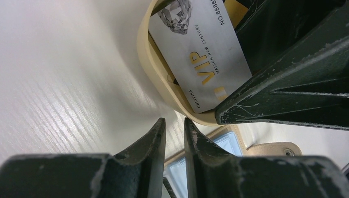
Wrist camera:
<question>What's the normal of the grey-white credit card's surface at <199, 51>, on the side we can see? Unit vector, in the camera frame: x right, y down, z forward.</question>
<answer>x=-0.19, y=0.41, z=-0.89</answer>
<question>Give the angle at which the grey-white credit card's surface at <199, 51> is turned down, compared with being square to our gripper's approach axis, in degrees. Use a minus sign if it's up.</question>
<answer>-26</answer>
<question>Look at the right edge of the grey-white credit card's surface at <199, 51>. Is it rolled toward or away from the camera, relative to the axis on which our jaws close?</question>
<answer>toward</answer>
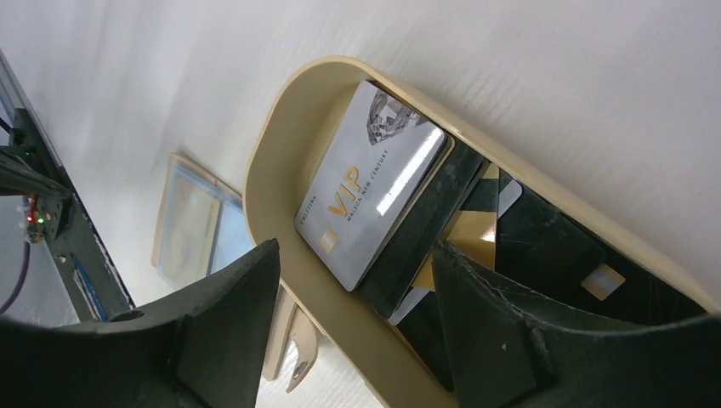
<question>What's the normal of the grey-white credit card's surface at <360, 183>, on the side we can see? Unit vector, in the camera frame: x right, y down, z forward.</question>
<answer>x=-0.65, y=0.00, z=-0.76</answer>
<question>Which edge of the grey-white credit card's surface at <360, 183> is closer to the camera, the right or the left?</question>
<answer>right</answer>
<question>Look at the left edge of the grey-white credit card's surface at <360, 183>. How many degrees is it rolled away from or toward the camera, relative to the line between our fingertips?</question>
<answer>41° away</answer>
